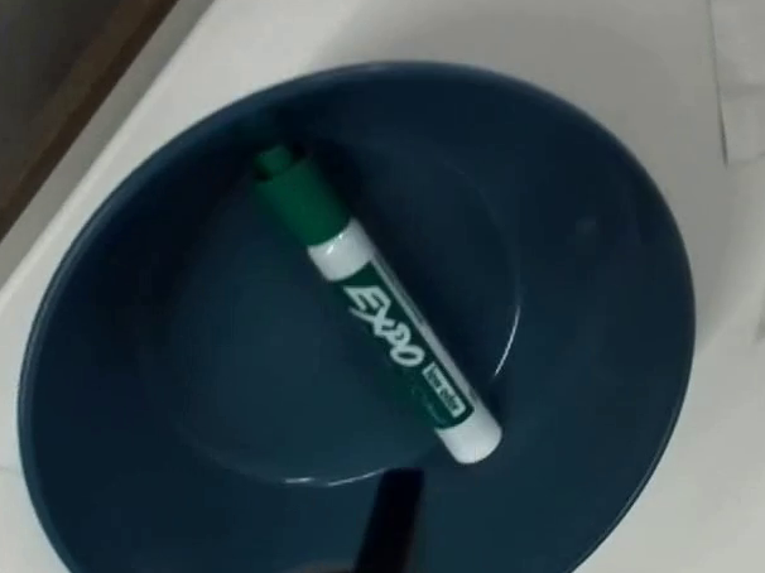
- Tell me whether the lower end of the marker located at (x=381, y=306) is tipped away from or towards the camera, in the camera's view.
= away
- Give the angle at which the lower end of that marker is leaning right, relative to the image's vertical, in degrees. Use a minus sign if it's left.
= 35
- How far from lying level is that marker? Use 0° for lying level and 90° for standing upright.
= 1°
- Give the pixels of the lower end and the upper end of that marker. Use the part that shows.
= (x=487, y=455) and (x=268, y=147)
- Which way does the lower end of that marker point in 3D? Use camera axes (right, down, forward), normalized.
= x=0.50, y=0.72, z=0.48
